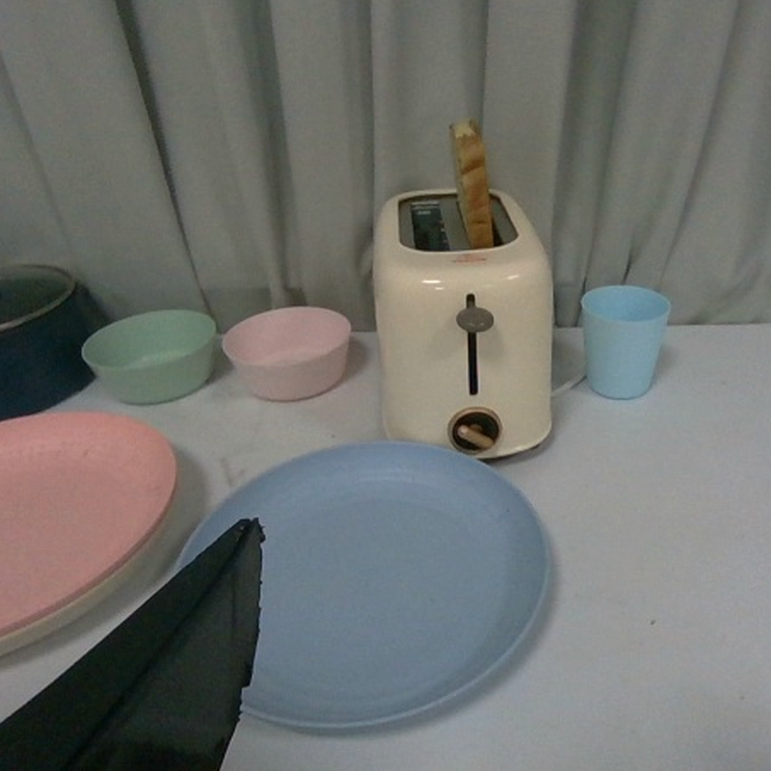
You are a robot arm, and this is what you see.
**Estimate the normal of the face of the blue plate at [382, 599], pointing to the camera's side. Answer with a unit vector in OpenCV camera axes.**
x=-0.08, y=-0.85, z=-0.52

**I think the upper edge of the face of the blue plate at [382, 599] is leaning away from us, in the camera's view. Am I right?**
Yes

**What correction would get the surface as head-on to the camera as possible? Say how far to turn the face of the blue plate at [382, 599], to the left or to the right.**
Turn it 7 degrees right

